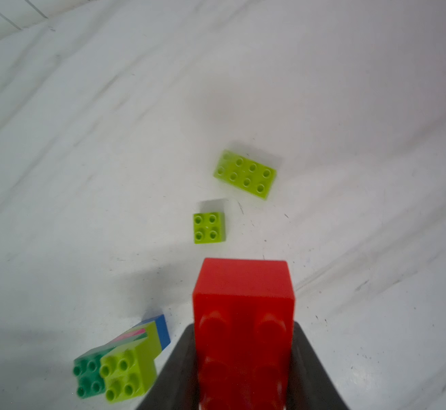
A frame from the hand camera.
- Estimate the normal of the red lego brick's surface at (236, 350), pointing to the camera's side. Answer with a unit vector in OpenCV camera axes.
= (-0.13, 0.16, -0.98)
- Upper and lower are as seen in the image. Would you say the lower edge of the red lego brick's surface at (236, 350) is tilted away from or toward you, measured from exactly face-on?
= away
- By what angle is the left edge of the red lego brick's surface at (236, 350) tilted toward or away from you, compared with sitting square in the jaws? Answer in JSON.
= {"direction": "away", "degrees": 2}
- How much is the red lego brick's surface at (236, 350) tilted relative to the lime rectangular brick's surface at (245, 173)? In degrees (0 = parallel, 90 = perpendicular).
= 16 deg
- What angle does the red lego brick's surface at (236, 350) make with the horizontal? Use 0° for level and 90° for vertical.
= 17 deg
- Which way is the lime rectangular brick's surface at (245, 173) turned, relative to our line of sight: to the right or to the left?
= left
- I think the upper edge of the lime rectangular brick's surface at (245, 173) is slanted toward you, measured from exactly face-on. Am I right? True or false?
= false
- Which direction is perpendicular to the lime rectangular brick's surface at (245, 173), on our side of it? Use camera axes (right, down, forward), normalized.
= (-0.26, -0.10, -0.96)
